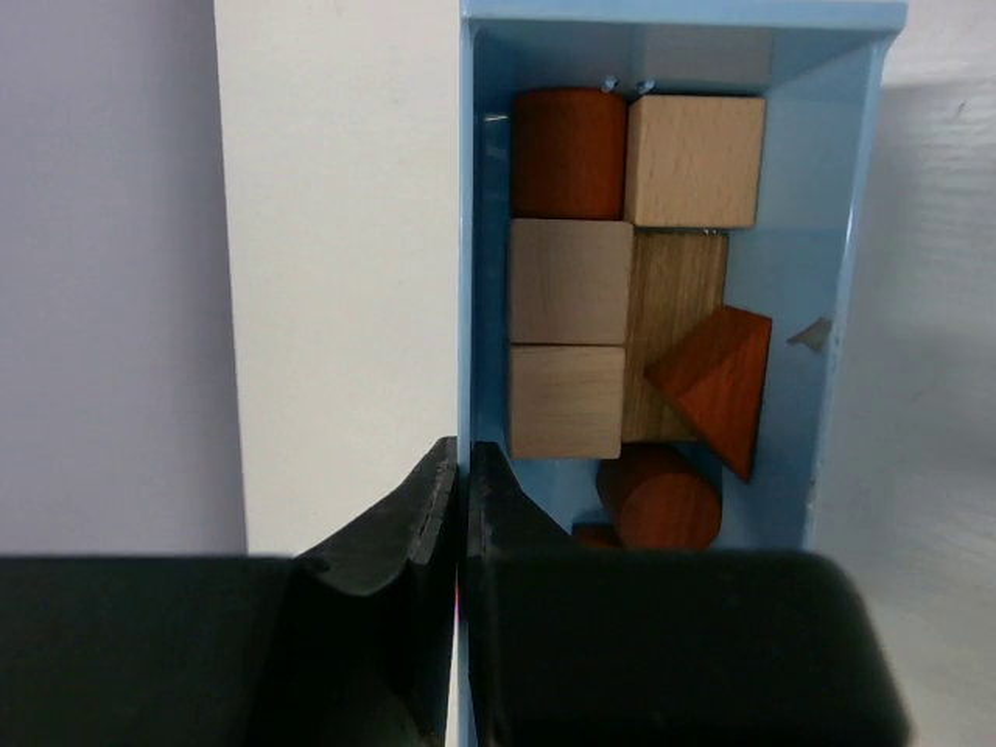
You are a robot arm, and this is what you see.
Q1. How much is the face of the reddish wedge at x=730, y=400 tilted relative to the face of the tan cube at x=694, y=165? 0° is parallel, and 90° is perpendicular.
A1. 4°

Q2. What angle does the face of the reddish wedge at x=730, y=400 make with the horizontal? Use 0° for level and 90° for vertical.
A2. 37°

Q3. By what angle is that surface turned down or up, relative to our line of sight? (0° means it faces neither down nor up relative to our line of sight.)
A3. 16° down

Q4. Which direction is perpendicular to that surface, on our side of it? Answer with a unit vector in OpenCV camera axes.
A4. x=0.02, y=0.22, z=-0.98

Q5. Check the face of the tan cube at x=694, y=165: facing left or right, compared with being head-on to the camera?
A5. right

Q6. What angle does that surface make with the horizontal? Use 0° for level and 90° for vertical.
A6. 41°

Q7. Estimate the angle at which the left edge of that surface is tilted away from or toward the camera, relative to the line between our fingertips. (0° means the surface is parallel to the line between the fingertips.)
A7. 5° toward

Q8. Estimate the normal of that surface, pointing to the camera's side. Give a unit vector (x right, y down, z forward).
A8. x=0.09, y=0.23, z=-0.97

